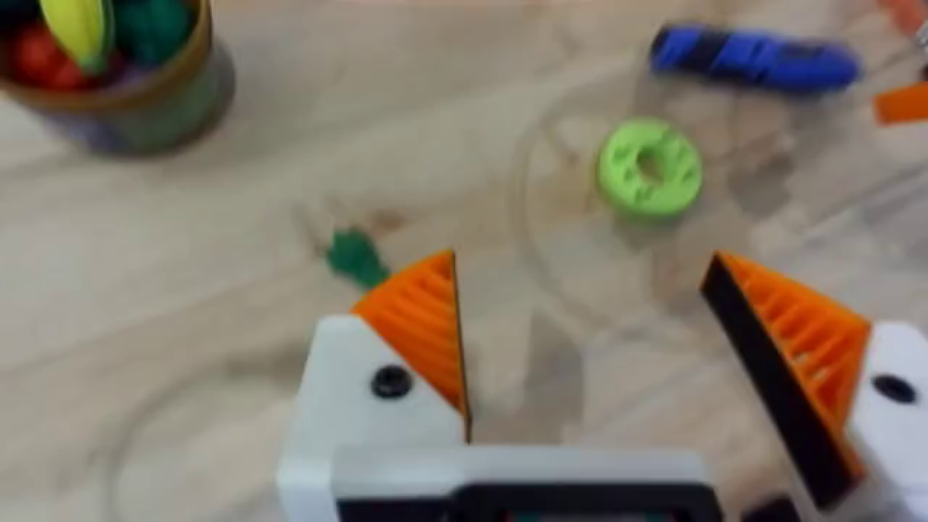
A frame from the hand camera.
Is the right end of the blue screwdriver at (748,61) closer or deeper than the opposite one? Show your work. Ends: right (859,77); left (652,46)
Axis, left to right (right, down, forward): [0.99, 0.10, 0.11]
Result: deeper
